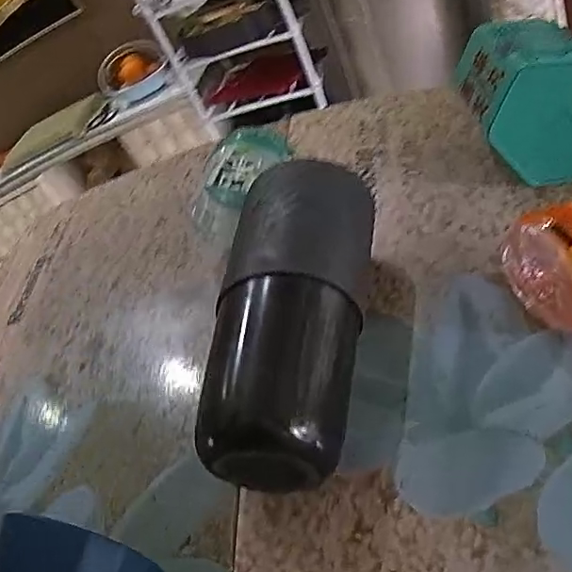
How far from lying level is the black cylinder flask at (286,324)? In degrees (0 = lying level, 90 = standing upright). 8°
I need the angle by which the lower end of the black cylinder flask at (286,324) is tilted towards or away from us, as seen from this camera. towards by 34°
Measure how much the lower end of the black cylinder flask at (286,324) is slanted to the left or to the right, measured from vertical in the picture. left by 10°
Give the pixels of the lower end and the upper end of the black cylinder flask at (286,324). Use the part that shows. (259,492) and (320,160)
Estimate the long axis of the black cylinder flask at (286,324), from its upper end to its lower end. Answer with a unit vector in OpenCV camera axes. x=-0.15, y=0.81, z=-0.56
